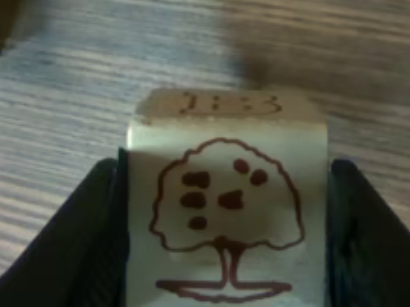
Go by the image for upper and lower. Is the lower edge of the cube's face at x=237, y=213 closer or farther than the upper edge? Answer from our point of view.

Farther.

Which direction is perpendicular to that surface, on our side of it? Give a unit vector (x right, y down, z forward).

x=-0.03, y=0.29, z=-0.96

